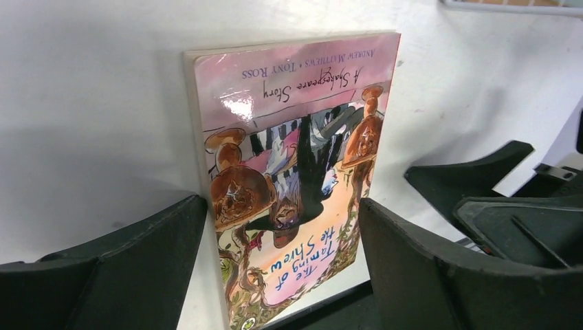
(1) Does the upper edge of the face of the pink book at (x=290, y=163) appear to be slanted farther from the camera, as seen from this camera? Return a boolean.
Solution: false
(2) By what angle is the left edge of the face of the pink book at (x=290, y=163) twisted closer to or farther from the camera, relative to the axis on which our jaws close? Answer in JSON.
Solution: {"direction": "closer", "degrees": 38}
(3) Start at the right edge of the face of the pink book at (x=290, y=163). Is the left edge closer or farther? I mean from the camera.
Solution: closer
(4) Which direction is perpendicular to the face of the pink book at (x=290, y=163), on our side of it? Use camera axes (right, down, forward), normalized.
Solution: [0.61, 0.42, -0.67]
